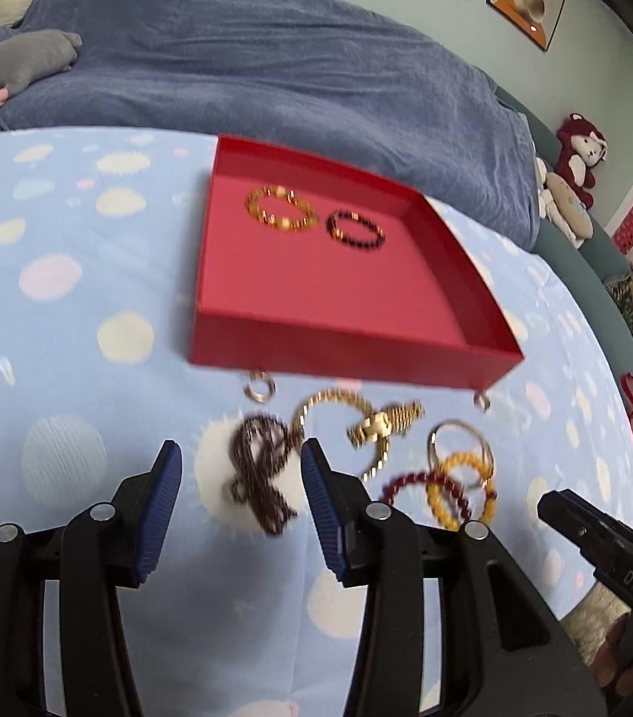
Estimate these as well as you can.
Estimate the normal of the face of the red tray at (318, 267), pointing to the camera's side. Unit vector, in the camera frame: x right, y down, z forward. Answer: x=0.38, y=-0.53, z=-0.76
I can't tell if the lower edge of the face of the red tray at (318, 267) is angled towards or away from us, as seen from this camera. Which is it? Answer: Towards.
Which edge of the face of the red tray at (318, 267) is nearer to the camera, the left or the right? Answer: Left.
